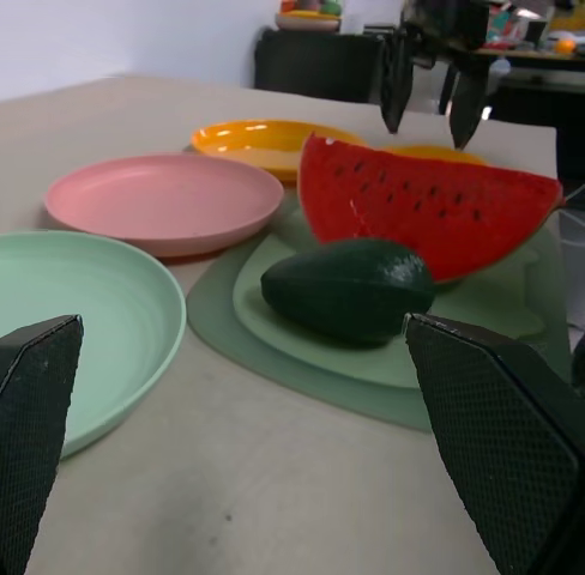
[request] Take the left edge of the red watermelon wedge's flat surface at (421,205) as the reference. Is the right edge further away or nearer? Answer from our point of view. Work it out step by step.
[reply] Normal (right, down, forward): x=-0.40, y=-0.03, z=-0.92
Result: Nearer
